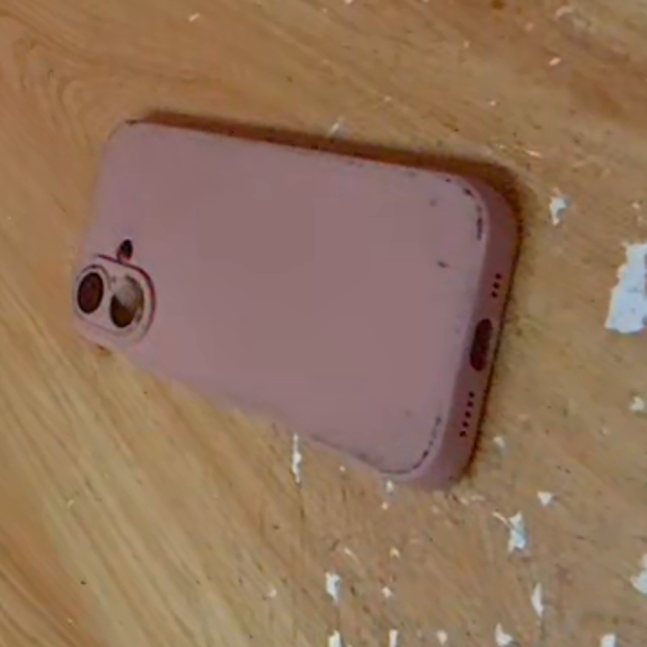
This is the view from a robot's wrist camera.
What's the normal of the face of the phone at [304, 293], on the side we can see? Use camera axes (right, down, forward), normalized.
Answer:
[-0.69, -0.17, -0.71]
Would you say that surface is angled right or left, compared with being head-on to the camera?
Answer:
left
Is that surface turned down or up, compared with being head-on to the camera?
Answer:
up
